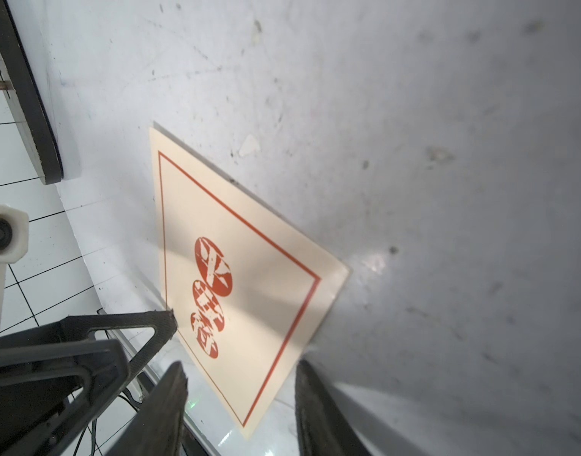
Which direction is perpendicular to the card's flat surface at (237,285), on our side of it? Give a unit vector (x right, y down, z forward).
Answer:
(-0.58, 0.34, -0.74)
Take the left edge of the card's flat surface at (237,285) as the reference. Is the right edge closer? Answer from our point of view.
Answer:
yep
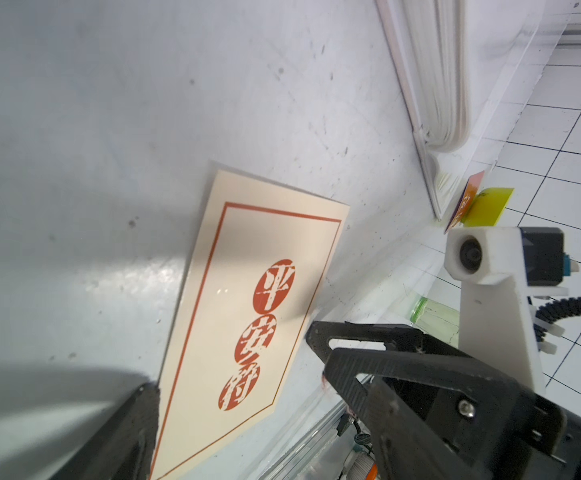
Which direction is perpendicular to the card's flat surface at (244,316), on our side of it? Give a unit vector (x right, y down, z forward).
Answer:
(0.77, 0.39, -0.50)
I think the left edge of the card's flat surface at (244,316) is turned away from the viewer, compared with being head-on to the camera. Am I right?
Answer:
nope
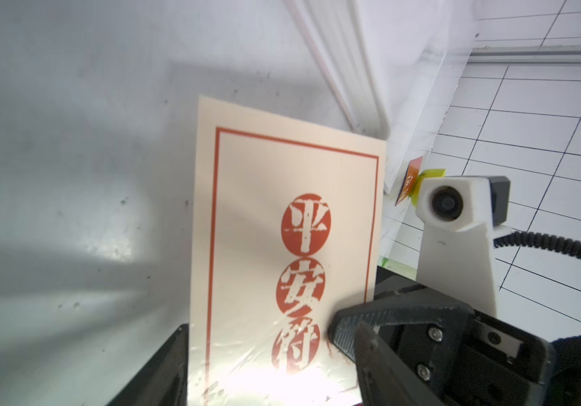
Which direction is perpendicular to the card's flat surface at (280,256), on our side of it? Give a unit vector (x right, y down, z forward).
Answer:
(0.57, 0.17, -0.80)
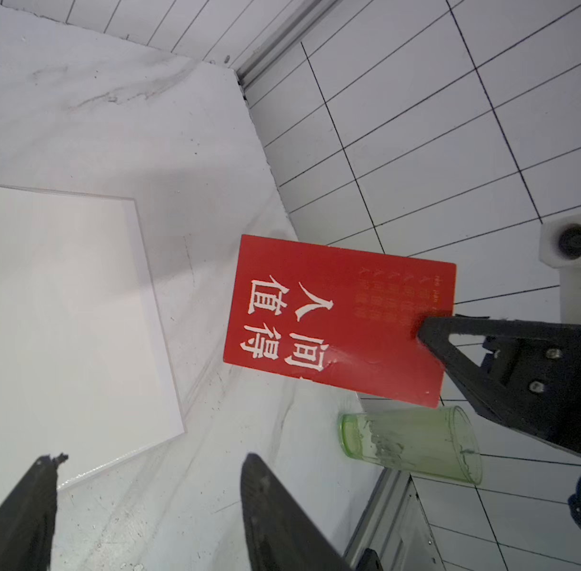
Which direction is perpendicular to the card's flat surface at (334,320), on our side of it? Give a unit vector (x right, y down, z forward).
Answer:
(0.29, -0.12, -0.95)
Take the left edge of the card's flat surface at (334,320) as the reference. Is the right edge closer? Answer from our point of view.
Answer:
nope
